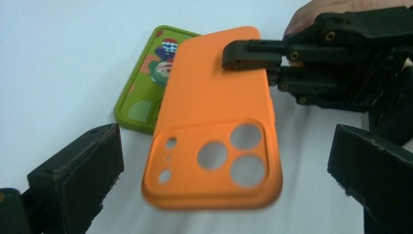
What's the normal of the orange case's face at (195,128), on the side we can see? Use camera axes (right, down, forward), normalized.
(-0.22, -0.61, -0.76)
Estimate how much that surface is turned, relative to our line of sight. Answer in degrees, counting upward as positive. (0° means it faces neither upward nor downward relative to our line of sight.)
36
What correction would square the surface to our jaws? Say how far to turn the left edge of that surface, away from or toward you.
Turn it 13° toward me
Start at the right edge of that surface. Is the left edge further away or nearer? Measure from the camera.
Further away
